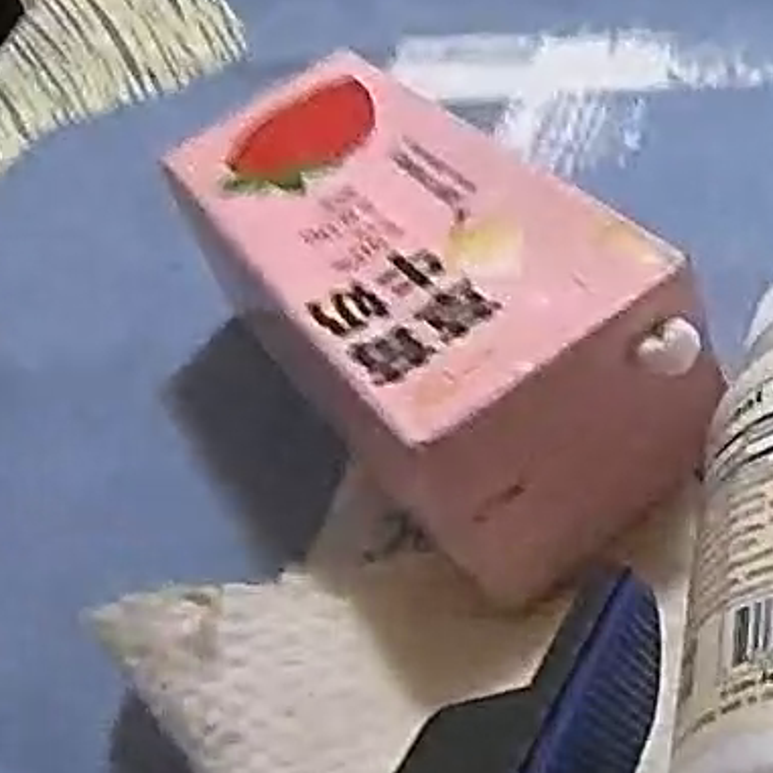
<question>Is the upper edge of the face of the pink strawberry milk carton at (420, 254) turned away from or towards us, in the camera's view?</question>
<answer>Away</answer>
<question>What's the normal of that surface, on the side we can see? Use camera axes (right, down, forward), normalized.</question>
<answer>x=-0.35, y=-0.71, z=-0.61</answer>
